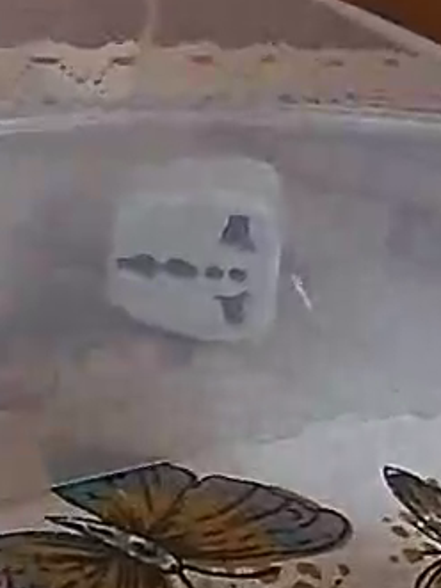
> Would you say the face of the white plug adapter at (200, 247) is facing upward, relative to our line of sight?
No.
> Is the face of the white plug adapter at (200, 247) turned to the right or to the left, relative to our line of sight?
Right.
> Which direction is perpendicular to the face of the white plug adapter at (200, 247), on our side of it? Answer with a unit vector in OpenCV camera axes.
x=0.55, y=0.53, z=-0.65
